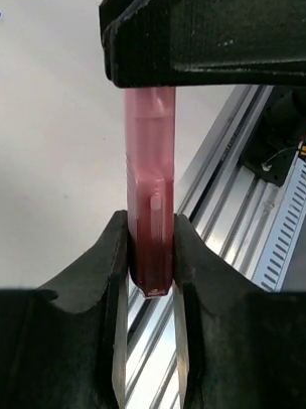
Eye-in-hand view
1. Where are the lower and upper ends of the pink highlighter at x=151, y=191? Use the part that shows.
x=153, y=296 and x=150, y=88
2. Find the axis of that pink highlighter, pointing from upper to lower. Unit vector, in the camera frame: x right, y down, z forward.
[0.01, 0.85, 0.53]
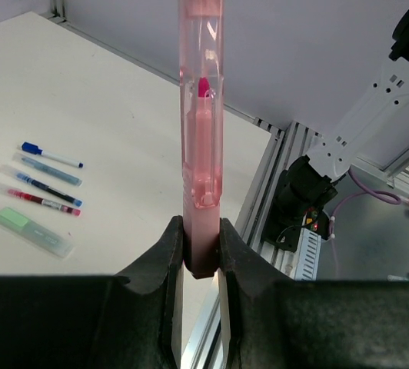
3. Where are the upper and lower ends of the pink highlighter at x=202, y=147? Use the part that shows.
x=200, y=0 and x=204, y=278
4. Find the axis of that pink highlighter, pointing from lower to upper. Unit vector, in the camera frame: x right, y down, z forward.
[-0.01, -0.94, -0.34]
